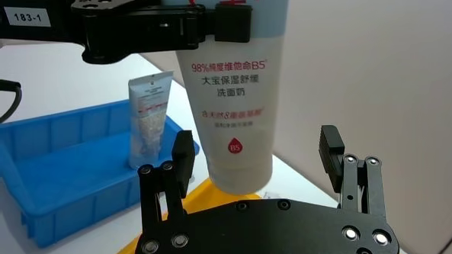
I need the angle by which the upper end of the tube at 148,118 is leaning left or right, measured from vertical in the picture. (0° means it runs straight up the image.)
right by 6 deg
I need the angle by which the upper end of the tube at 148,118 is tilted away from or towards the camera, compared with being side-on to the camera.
towards by 32 deg
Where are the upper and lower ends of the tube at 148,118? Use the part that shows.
153,68 and 143,169
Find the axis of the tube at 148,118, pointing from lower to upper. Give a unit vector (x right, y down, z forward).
x=0.18, y=-0.84, z=-0.51
